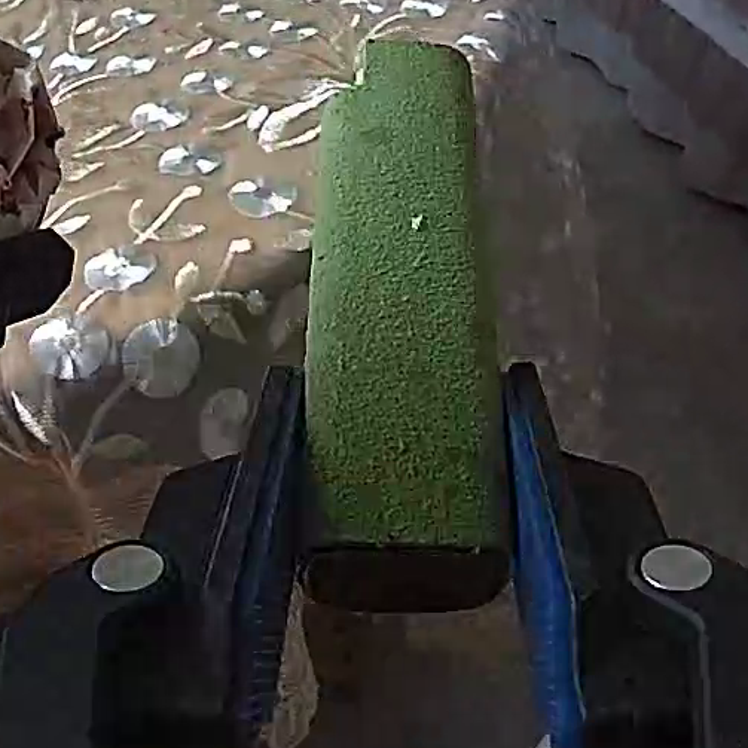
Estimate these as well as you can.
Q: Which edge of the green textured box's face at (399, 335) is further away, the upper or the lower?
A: the upper edge
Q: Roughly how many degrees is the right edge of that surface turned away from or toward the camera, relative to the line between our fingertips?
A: away from the camera by 1 degree
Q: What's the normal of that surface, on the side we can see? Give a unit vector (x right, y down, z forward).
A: x=-0.01, y=-0.50, z=-0.87
